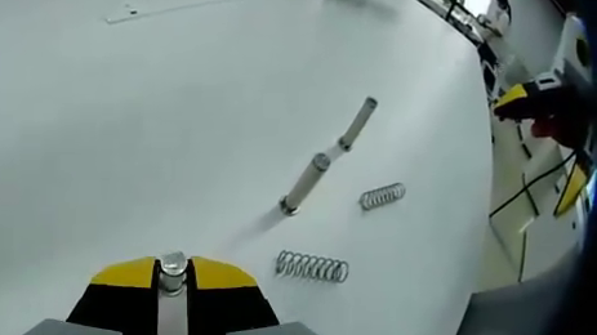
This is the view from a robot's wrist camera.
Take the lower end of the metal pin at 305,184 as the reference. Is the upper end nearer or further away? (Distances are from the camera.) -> nearer
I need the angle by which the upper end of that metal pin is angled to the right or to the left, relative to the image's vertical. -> 36 degrees to the right
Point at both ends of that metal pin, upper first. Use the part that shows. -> 325,155 and 283,212
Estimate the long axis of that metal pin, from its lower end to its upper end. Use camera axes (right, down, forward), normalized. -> [0.37, -0.58, -0.73]
